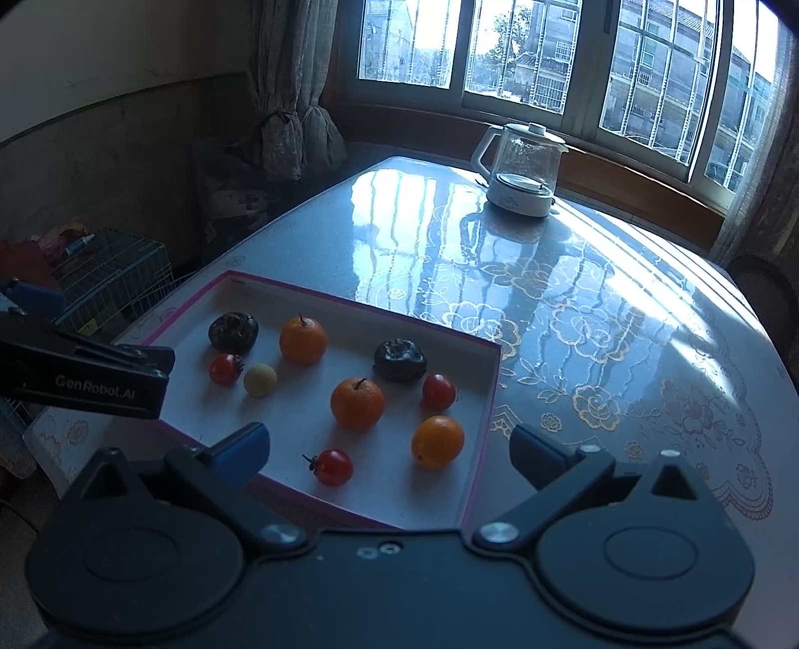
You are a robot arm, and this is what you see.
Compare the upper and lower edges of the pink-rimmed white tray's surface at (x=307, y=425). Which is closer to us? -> The lower edge
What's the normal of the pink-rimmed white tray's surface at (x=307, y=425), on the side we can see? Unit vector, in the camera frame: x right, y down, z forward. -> (0.10, -0.76, -0.65)
